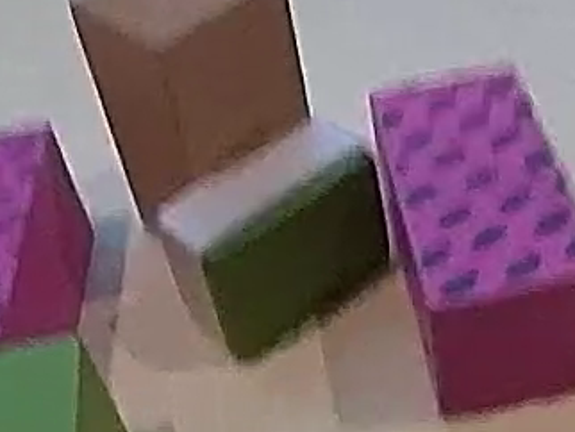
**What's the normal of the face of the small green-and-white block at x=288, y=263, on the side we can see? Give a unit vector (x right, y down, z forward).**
[0.58, 0.40, -0.71]

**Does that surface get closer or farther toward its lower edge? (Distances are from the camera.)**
farther

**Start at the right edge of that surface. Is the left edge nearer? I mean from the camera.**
yes

